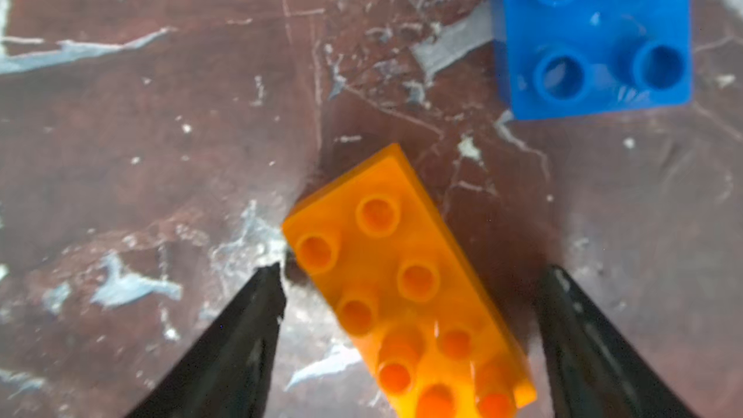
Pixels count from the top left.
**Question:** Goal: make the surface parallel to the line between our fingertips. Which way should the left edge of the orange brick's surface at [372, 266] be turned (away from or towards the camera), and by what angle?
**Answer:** turn it towards the camera by 2°

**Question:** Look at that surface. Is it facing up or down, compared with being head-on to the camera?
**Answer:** down

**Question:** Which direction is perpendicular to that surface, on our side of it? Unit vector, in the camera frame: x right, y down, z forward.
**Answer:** x=-0.12, y=0.39, z=-0.91

